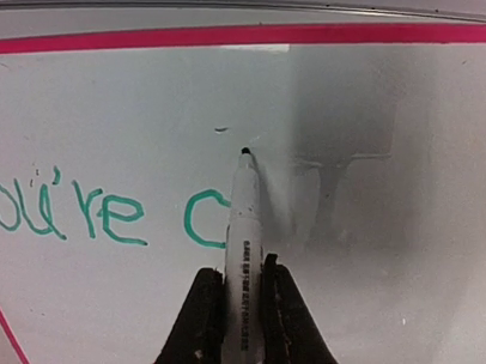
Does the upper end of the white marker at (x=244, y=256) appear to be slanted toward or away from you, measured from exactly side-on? away from me
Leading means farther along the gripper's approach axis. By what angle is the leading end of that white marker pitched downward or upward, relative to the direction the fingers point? downward by 8°
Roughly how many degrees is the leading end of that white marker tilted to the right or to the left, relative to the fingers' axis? to the right by 2°
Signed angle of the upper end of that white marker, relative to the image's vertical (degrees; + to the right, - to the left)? 2
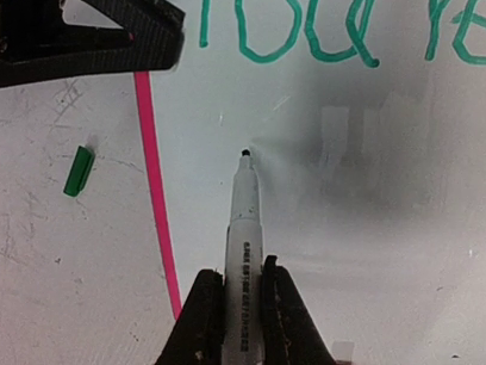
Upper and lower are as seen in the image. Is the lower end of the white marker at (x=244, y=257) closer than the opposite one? yes
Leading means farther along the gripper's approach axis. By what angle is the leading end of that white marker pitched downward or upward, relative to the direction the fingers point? downward by 2°
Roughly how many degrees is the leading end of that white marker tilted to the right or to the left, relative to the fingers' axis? to the right by 1°
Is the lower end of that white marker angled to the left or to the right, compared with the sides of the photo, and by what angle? to the left by 1°
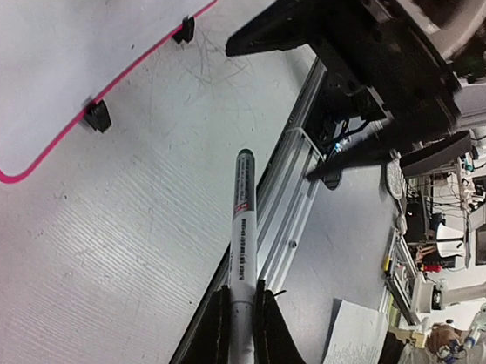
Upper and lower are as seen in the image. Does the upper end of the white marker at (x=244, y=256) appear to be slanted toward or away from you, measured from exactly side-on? away from me
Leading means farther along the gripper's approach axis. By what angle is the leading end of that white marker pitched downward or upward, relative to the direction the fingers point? upward by 7°
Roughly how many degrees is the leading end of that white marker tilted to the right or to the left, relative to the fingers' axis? to the right by 2°
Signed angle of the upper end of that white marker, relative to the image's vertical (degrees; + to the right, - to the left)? 2
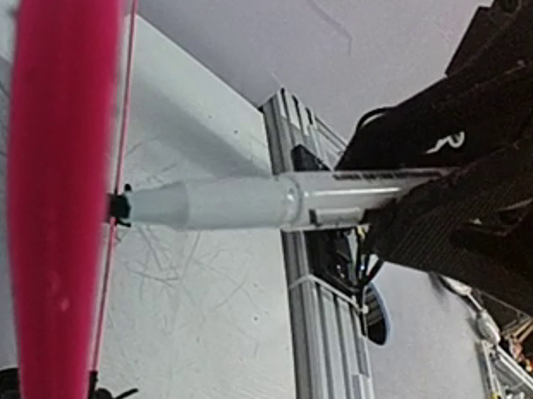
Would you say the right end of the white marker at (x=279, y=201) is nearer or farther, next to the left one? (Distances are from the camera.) farther
